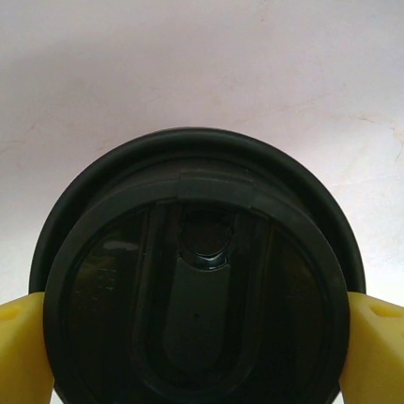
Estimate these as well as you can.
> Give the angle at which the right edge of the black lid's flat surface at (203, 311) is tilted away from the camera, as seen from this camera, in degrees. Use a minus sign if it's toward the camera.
2
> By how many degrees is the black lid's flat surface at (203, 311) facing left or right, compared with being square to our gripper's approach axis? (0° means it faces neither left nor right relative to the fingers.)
0 deg
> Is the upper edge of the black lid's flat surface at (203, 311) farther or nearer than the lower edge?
nearer
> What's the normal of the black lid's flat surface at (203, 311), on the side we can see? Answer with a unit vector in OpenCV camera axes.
(0.02, 0.14, -0.99)
